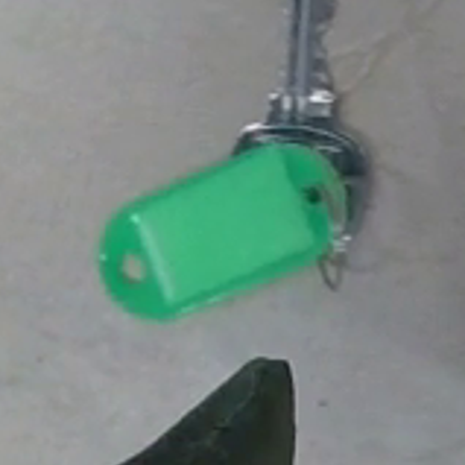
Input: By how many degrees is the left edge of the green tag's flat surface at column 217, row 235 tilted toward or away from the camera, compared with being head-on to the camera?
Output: 27° away
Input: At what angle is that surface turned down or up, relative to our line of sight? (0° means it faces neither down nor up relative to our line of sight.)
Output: 7° down
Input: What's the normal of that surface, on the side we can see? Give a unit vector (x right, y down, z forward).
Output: (-0.43, 0.11, -0.89)
